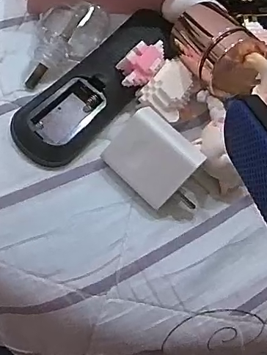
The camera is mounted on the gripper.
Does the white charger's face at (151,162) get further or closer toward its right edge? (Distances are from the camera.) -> Closer.
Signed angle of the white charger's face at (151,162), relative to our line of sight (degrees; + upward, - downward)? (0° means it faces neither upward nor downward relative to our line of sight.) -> -13
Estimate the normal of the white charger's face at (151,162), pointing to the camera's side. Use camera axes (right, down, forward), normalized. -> (-0.39, 0.23, -0.89)
